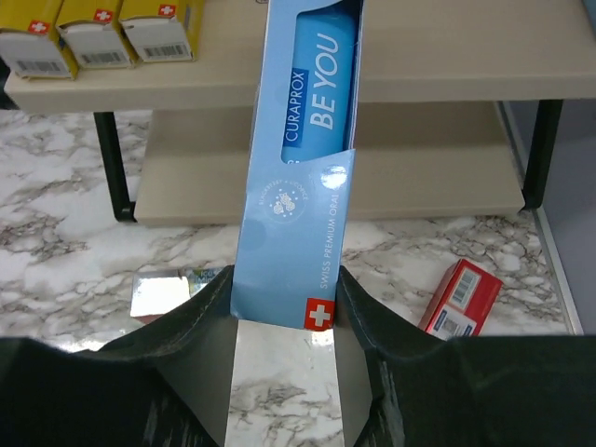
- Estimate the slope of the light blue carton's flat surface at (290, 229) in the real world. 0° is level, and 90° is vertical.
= 20 degrees
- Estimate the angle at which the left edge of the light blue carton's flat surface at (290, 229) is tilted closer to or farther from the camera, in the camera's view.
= farther from the camera by 1 degree
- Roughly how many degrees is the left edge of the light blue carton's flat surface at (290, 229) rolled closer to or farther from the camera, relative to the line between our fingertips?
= 0 degrees
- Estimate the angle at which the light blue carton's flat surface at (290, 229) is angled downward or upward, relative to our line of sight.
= upward by 2 degrees
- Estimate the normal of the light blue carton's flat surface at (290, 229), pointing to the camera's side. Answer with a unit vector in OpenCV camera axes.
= [0.00, -0.05, -1.00]
